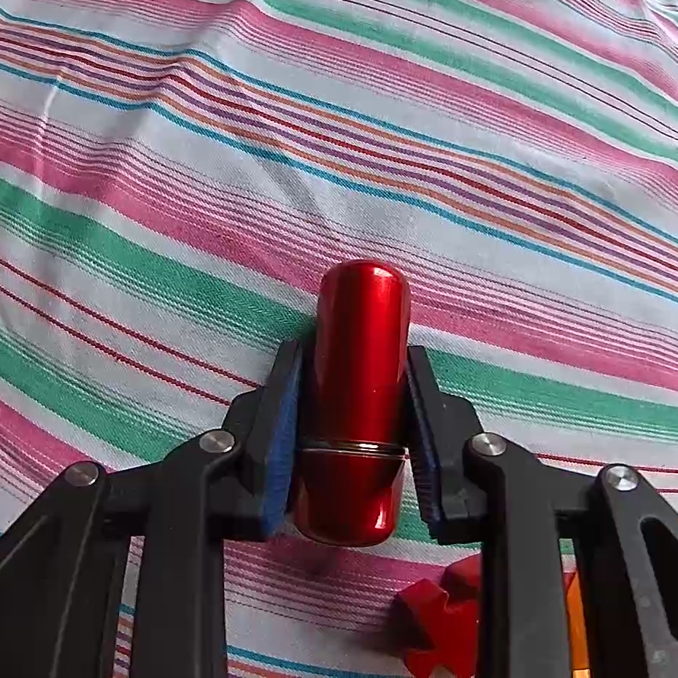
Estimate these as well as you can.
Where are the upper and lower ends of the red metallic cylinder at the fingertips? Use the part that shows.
column 371, row 260 and column 337, row 545
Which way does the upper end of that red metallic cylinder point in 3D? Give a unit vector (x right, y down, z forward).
[0.12, -0.97, 0.19]
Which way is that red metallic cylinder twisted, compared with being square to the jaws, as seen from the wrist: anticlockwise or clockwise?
Clockwise.
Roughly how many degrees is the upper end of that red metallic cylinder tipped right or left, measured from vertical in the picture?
7 deg right.
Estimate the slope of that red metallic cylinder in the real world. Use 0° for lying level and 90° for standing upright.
2 deg.
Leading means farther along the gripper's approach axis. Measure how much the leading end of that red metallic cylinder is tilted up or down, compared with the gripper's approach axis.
51 deg up.
